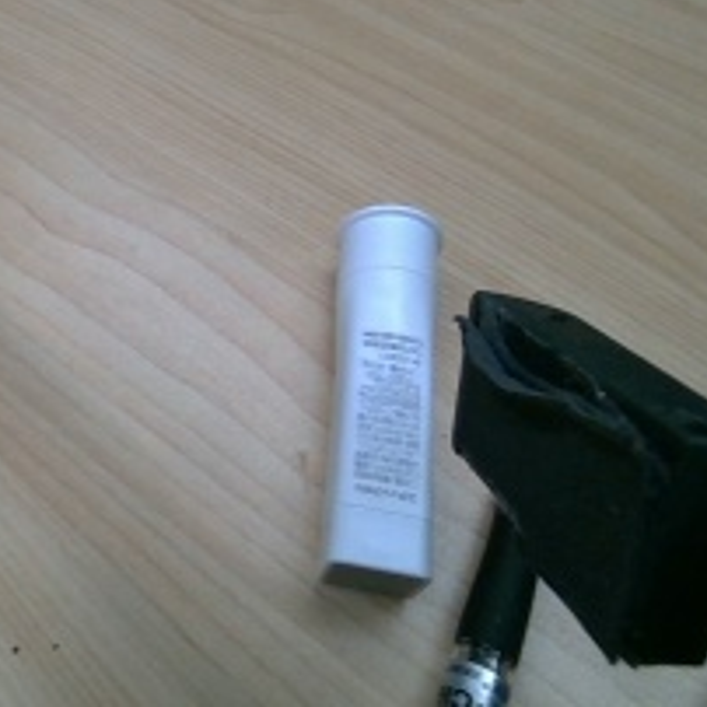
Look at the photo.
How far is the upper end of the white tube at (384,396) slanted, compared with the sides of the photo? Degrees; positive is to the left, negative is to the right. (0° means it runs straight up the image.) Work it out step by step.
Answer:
Ends: upper (389,208); lower (377,595)
Result: -2
